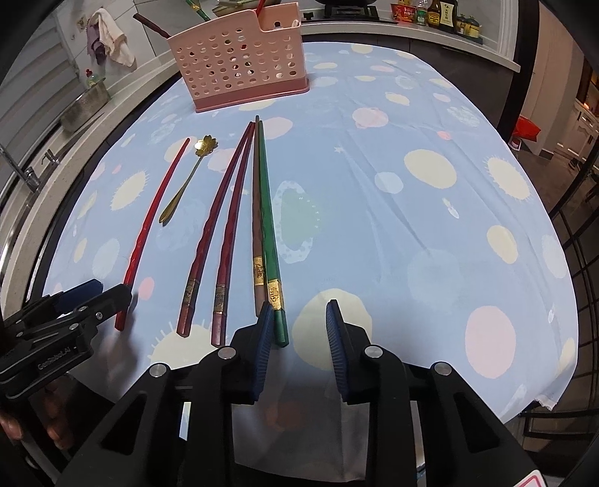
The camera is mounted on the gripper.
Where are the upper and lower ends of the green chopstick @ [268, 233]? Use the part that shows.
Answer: [260, 120] and [282, 347]
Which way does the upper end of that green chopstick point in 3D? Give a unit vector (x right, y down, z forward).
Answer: x=-0.15, y=-0.83, z=0.53
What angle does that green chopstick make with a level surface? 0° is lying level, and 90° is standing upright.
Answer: 1°
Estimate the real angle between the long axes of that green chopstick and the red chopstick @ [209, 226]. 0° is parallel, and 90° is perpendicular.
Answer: 13°
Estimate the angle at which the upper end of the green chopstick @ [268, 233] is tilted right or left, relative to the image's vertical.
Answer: 6° left
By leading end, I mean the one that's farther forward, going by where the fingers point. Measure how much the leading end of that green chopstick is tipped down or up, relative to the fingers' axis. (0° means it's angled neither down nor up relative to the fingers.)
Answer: 45° up
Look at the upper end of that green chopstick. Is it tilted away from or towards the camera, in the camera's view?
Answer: away from the camera
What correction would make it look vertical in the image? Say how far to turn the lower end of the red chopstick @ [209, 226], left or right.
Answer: turn it 18° right
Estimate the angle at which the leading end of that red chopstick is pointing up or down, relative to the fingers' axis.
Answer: 47° up
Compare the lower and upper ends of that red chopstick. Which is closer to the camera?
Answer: the lower end
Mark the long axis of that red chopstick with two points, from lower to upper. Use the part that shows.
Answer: [182, 336] and [251, 121]
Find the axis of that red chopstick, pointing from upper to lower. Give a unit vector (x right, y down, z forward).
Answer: x=-0.08, y=0.86, z=-0.50
